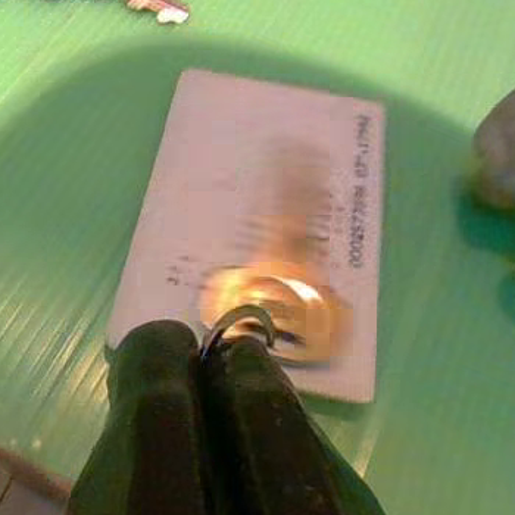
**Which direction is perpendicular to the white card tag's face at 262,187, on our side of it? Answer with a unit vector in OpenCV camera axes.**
(0.17, -0.56, -0.81)

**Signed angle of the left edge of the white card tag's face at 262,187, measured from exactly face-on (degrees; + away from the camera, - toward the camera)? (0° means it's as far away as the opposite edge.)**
-12

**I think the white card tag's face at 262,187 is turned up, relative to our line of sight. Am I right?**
Yes.

